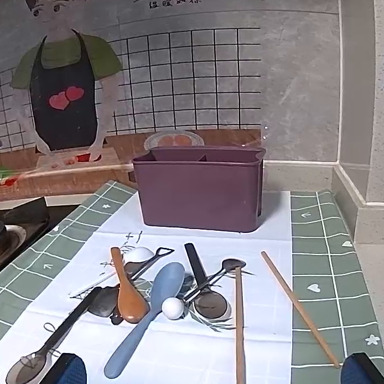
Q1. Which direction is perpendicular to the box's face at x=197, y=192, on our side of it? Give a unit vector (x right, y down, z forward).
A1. (-0.31, 0.38, -0.87)

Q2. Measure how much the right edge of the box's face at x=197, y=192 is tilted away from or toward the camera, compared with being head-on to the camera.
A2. Toward the camera by 19°

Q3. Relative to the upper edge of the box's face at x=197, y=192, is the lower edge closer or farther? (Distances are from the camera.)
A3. Farther

